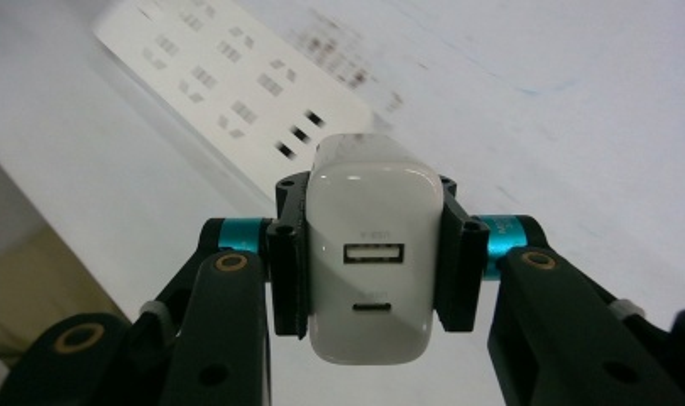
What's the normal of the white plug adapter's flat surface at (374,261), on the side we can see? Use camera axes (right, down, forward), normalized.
x=0.05, y=0.26, z=-0.96
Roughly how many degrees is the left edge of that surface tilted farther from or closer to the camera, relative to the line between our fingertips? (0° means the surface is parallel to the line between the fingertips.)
0 degrees.
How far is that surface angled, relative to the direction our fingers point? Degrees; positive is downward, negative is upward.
-3
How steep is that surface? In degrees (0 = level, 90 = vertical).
28 degrees.
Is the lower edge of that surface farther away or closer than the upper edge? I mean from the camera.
Farther away.
